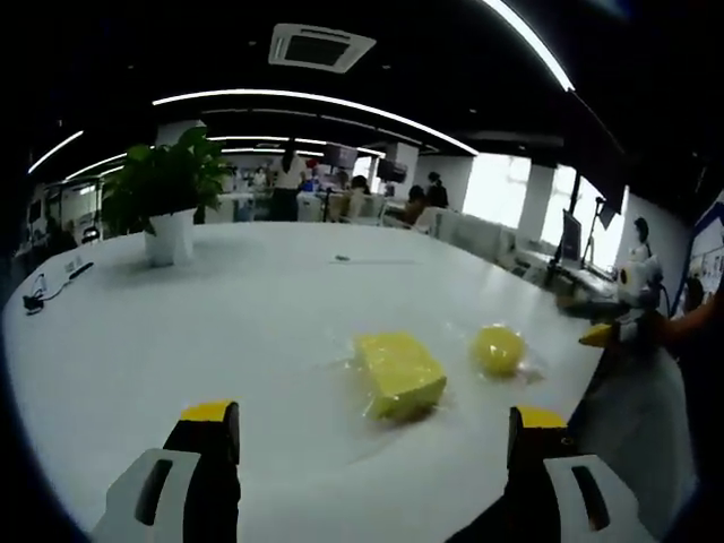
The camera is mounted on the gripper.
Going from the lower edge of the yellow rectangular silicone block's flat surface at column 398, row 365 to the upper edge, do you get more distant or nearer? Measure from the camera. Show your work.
Normal (right, down, forward): (0.14, -0.92, -0.36)
Result: More distant
